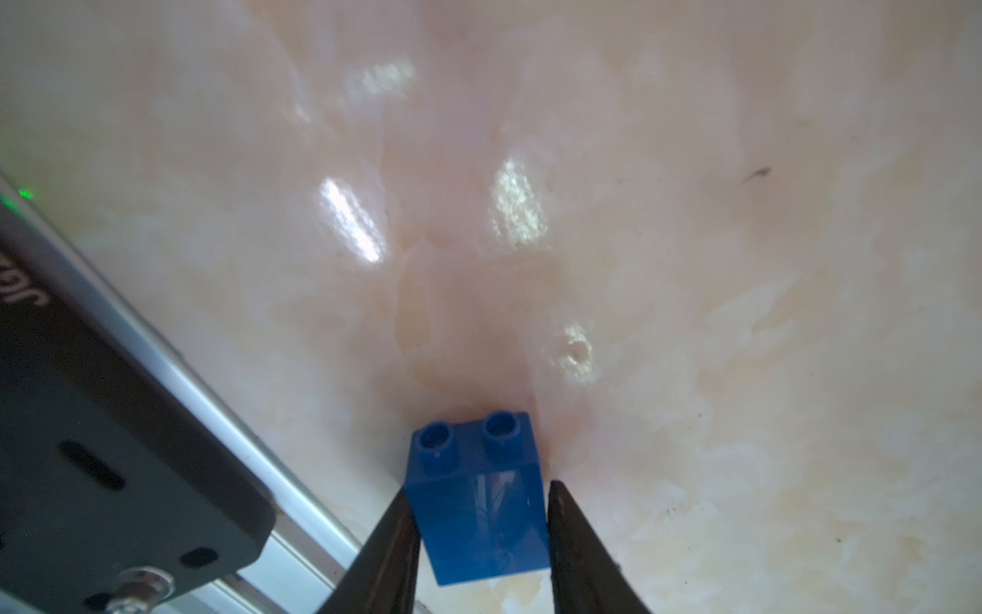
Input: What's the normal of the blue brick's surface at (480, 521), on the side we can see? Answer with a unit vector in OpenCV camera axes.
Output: x=0.07, y=0.35, z=-0.94
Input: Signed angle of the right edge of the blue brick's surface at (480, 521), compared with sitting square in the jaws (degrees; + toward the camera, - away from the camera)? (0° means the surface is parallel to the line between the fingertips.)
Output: -2
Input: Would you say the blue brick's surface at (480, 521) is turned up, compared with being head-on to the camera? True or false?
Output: false
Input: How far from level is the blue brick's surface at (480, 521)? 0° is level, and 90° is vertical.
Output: 4°
